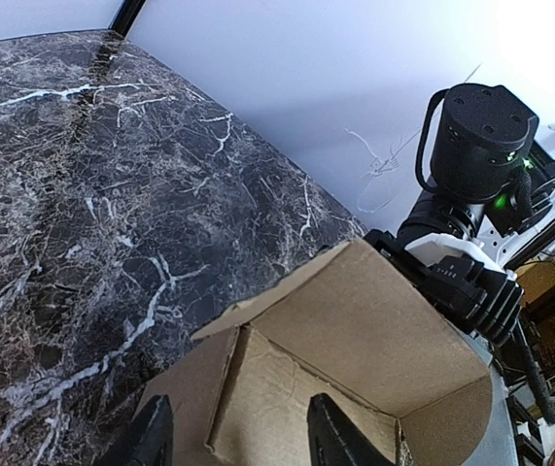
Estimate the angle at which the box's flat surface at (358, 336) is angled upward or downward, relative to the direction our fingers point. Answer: downward by 2°
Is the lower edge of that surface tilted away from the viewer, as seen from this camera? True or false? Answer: true
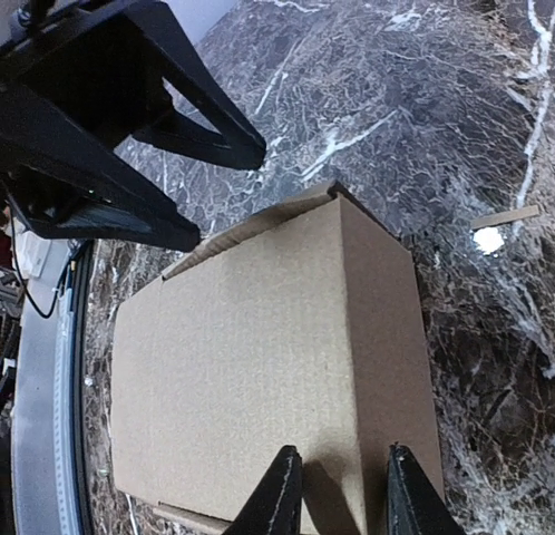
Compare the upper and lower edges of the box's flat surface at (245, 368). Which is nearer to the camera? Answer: the lower edge
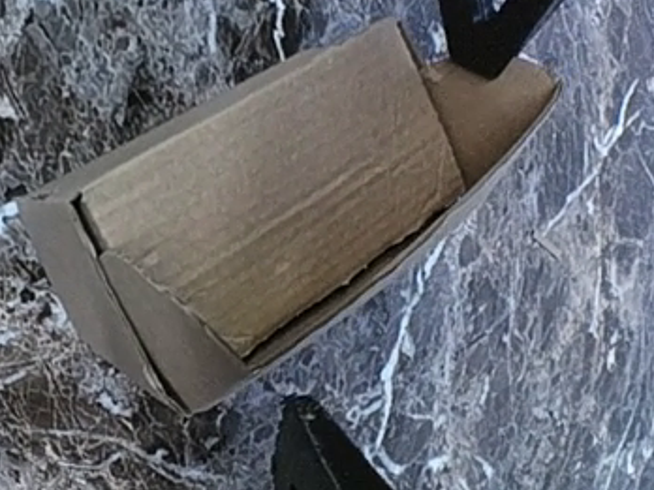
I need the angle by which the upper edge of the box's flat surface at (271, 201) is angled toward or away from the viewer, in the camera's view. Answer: away from the viewer by 5°
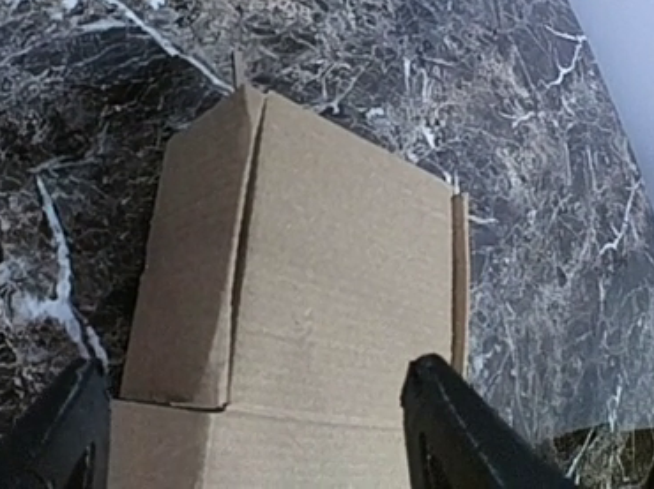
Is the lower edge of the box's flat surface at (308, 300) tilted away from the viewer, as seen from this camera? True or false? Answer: false
